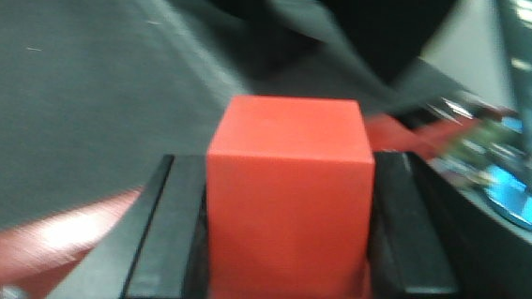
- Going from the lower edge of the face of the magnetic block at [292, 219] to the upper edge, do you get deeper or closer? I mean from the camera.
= Closer
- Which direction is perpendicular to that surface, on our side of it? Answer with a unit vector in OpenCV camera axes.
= [-0.05, 0.45, -0.89]
